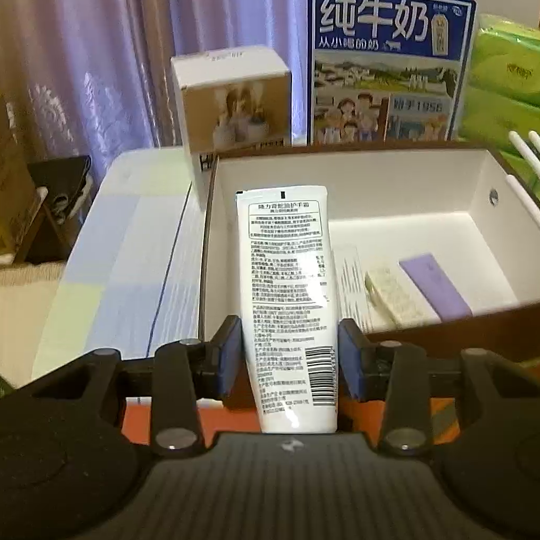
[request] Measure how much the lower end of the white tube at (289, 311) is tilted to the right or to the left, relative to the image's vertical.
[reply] To the right by 4 deg.
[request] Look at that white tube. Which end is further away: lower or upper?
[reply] The upper end.
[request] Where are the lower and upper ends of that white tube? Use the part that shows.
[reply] (297, 434) and (281, 187)
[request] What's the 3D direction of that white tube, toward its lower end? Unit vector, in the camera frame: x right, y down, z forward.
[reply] (0.04, 0.91, -0.41)
